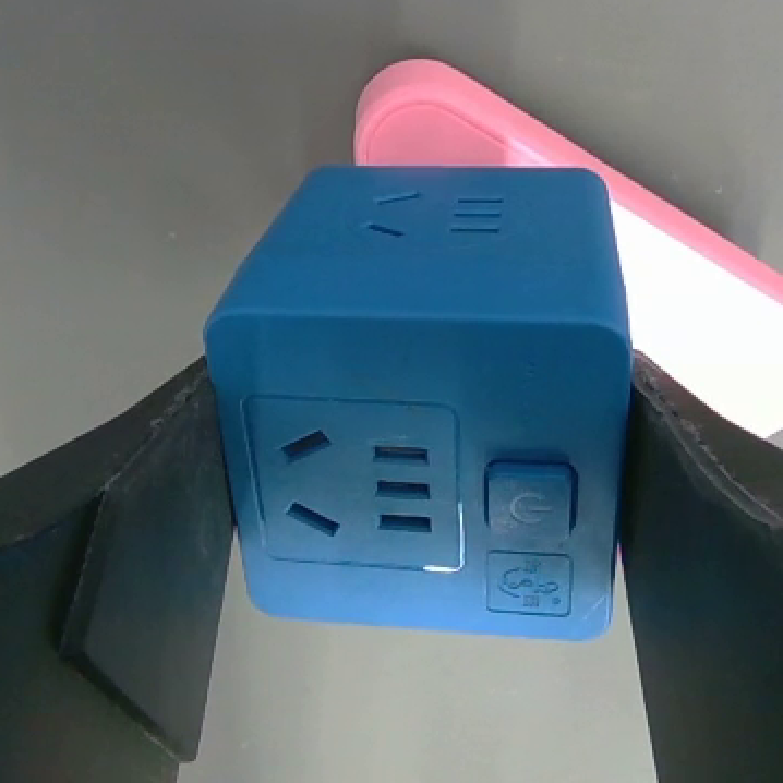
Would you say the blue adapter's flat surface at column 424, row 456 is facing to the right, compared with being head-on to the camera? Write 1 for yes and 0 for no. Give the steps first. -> Normal (right, down, forward): x=-0.15, y=0.53, z=-0.84
Result: 0
